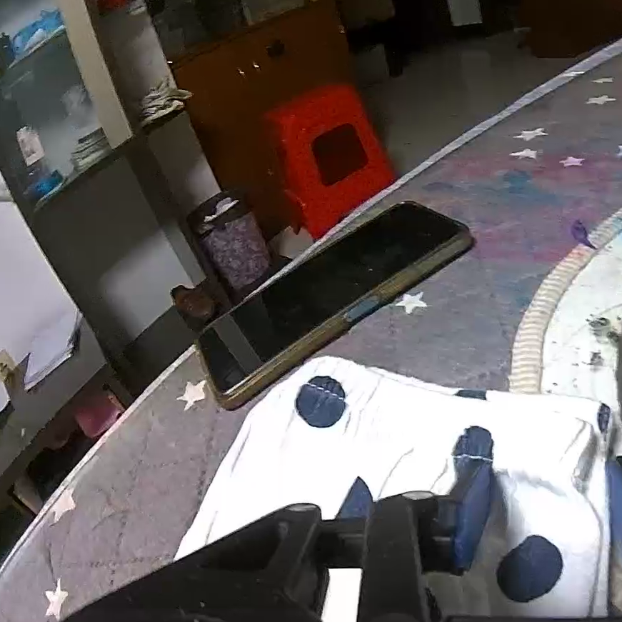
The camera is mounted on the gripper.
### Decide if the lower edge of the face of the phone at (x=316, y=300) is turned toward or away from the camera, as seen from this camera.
toward

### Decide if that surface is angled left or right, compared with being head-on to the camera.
left

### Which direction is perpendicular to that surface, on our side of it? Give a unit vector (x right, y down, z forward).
[-0.44, -0.75, -0.50]

